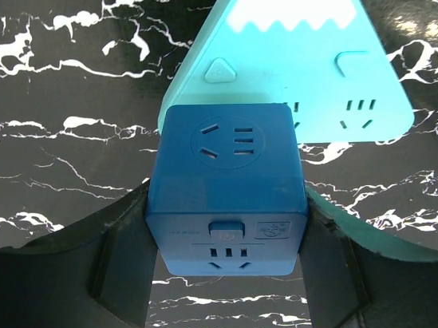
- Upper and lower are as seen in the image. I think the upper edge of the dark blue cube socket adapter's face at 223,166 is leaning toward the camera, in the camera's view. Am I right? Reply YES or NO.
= NO
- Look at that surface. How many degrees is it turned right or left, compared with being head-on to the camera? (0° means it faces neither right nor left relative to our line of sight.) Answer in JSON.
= {"direction": "left", "degrees": 4}
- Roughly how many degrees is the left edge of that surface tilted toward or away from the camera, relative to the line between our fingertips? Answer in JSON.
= {"direction": "away", "degrees": 2}
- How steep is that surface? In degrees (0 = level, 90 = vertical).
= 71 degrees
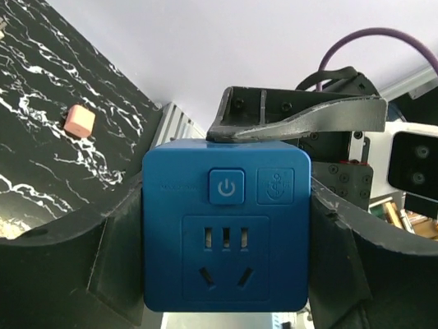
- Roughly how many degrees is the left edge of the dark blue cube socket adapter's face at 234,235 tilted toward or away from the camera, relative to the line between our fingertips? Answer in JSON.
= {"direction": "away", "degrees": 1}
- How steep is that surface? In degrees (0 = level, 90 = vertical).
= 66 degrees
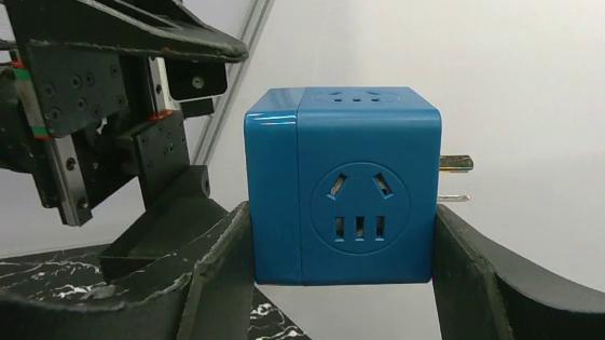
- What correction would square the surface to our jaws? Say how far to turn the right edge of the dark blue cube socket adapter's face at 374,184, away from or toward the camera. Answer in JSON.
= {"turn": "toward", "degrees": 2}
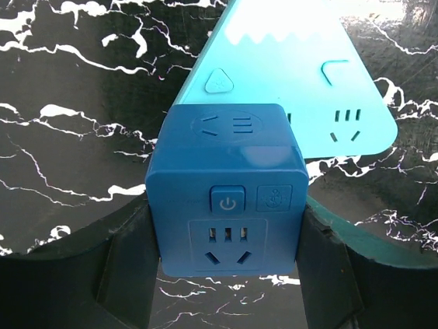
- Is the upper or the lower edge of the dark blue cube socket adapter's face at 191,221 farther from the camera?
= the lower edge
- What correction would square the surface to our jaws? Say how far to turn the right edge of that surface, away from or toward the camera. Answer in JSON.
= {"turn": "toward", "degrees": 1}
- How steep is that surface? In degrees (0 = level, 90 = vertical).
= 11 degrees
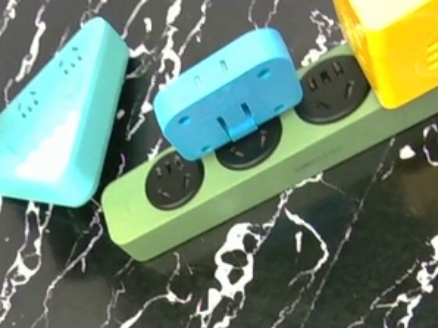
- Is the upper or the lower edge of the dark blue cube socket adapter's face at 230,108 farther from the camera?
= the lower edge
